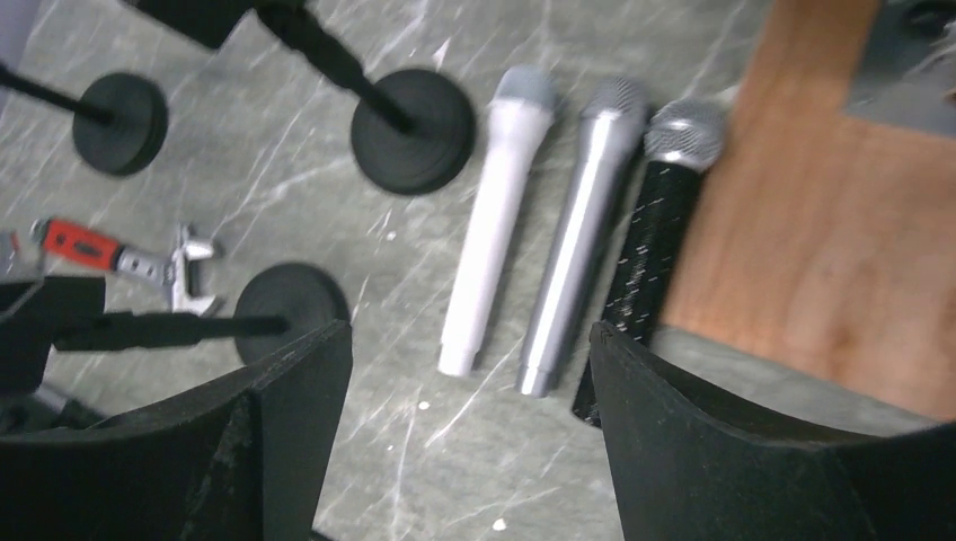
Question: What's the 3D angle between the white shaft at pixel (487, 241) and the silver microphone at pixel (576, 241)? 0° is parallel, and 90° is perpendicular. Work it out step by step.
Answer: Ends: upper (524, 104); lower (452, 375)
Axis, lower to upper (right, down, forward): (0.26, -0.97, -0.05)
Other ends: upper (627, 78); lower (529, 395)
Other axis, lower to upper: (0.29, -0.96, -0.06)
Result: 2 degrees

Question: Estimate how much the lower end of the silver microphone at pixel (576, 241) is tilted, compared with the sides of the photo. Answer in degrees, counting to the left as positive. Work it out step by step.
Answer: Ends: lower (529, 395); upper (627, 78)
Result: 17

